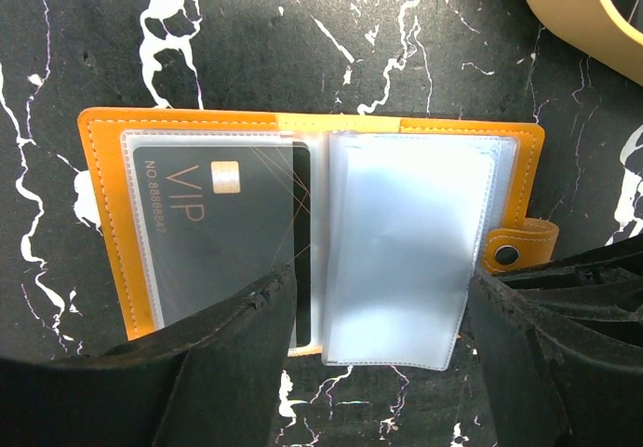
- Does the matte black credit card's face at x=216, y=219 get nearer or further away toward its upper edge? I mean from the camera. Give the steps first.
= Normal (right, down, forward): (0.06, 0.38, -0.92)
Result: nearer
